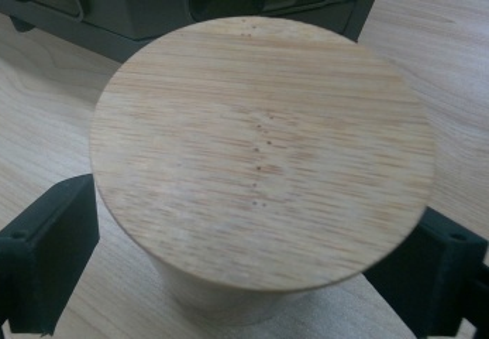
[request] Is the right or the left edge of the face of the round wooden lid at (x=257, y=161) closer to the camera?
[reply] the left edge
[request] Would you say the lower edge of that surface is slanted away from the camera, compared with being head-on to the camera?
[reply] no
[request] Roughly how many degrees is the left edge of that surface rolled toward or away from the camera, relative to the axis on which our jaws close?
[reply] away from the camera by 3°
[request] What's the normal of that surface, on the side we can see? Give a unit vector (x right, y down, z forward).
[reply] (0.10, -0.51, -0.86)
